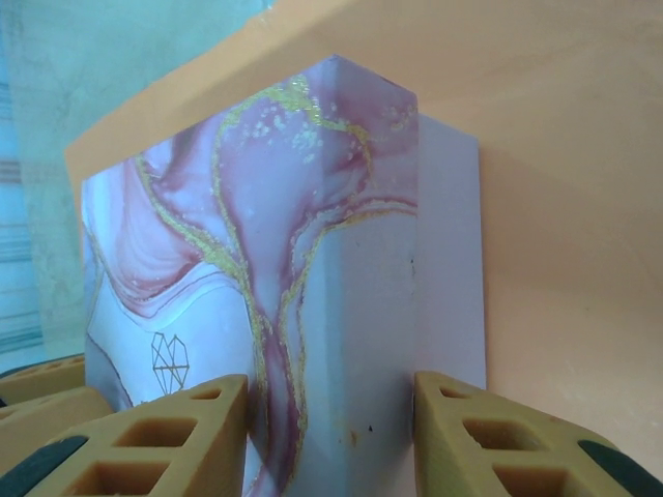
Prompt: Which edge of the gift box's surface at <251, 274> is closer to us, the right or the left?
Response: Right

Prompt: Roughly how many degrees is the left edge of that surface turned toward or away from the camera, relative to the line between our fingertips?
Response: Away by 42°

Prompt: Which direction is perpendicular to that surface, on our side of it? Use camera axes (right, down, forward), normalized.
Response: (-0.68, 0.05, -0.73)

